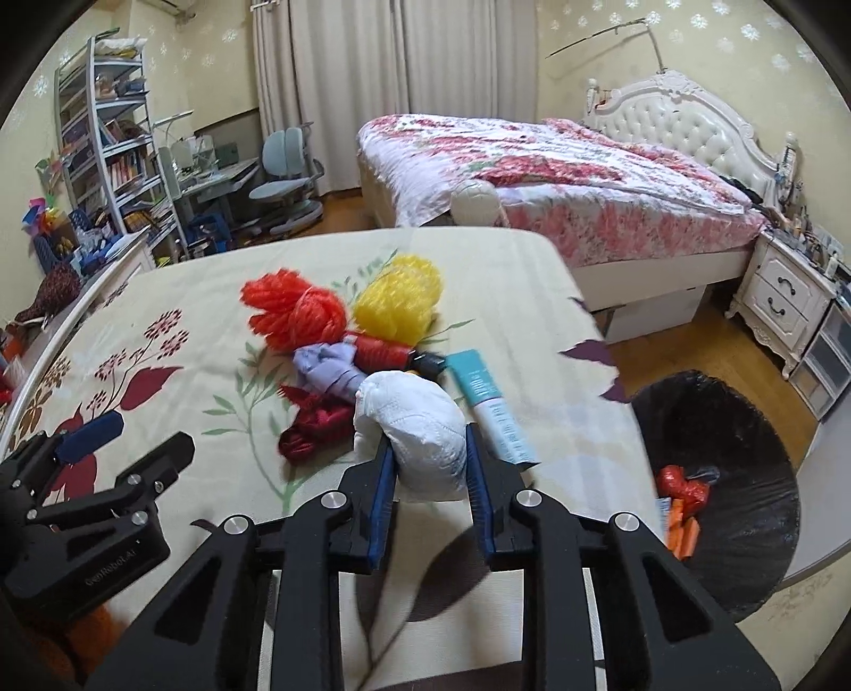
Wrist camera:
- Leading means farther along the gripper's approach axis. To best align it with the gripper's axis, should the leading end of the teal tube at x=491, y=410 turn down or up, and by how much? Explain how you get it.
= Ends: upper x=458, y=349; lower x=523, y=471
Axis, lower to upper (right, down, forward): (-0.24, -0.58, 0.78)
Fingers: (0.01, -0.22, 0.98)
Result: Turn it 24 deg down
